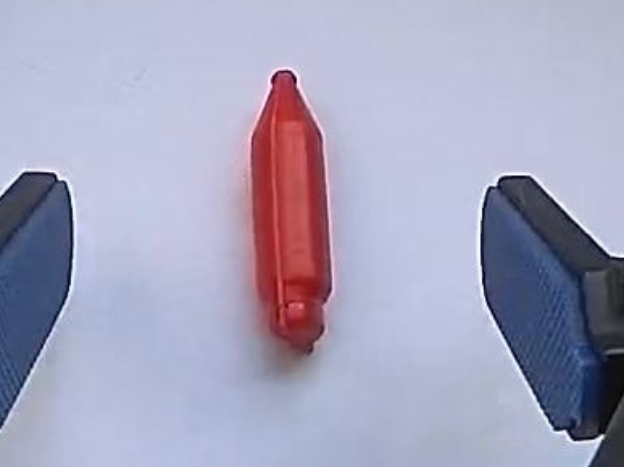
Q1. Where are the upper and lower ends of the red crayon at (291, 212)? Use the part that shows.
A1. (282, 71) and (299, 352)

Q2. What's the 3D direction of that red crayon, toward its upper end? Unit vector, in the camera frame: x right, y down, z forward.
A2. (-0.07, -0.92, 0.39)

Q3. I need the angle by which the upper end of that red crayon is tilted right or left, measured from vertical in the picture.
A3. 4° left.

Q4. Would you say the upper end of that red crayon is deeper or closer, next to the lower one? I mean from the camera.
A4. Deeper.

